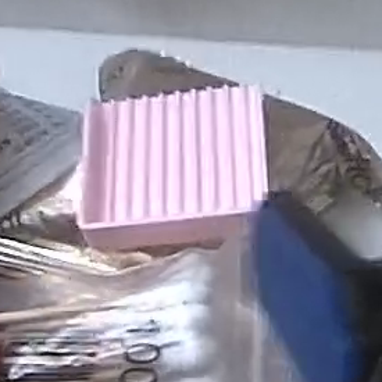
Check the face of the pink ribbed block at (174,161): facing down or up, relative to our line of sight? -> Up.
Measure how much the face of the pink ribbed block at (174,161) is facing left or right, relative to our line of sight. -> Left by 13 degrees.
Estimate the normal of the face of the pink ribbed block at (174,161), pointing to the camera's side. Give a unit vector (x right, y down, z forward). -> (-0.18, -0.51, -0.84)
